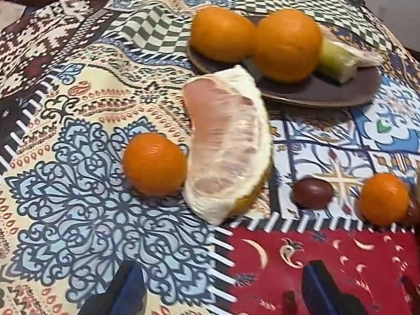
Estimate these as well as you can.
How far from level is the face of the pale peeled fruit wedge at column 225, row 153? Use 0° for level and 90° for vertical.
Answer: 22 degrees.
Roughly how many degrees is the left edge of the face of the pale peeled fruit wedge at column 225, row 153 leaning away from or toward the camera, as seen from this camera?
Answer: Away from the camera by 12 degrees.
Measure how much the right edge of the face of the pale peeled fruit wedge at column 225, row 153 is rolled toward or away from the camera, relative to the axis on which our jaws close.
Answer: Toward the camera by 11 degrees.
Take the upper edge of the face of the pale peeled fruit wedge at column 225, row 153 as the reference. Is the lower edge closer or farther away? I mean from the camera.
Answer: Closer.
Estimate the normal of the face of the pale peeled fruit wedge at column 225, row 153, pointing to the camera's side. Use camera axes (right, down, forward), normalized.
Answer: x=-0.21, y=-0.56, z=-0.80
